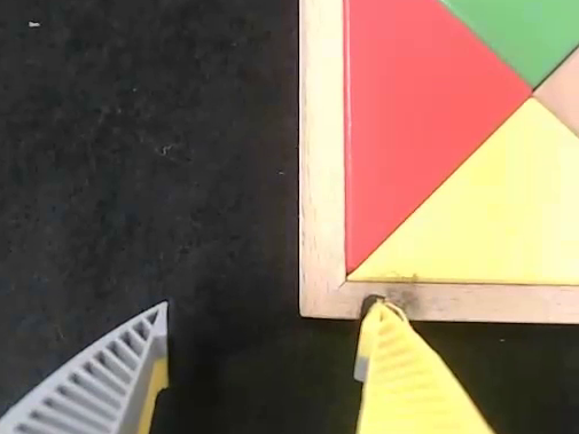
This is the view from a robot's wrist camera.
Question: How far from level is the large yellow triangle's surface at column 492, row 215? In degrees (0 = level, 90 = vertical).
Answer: 1°

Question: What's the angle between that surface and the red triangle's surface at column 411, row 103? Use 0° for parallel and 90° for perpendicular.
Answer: 1°

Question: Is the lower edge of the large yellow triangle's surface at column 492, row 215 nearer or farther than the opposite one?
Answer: nearer

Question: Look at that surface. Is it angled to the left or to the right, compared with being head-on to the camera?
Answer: right

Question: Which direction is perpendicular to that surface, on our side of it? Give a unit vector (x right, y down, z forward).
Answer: [0.16, -0.15, -0.98]

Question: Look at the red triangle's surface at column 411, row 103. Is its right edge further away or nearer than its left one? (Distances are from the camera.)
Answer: further away

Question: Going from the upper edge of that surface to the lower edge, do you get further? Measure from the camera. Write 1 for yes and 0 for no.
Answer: 0

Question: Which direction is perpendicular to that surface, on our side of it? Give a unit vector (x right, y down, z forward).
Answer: [0.17, -0.15, -0.97]

